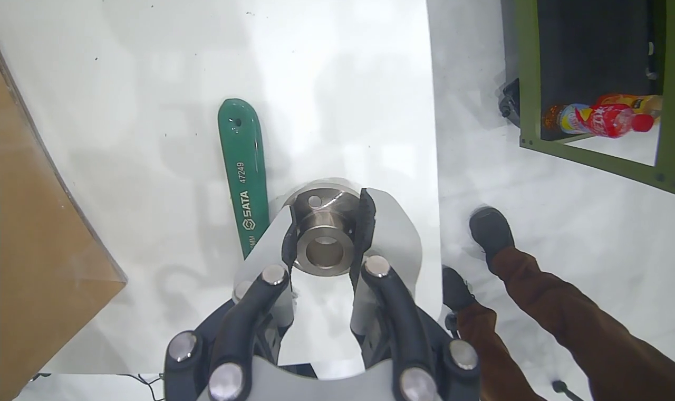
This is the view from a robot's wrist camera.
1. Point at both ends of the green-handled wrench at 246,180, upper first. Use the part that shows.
235,98 and 257,255
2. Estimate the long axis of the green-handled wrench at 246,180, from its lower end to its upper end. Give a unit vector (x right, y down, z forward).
[-0.01, -0.93, -0.36]
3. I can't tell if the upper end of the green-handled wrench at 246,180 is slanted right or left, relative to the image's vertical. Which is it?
left
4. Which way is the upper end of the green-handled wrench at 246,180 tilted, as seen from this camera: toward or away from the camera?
toward
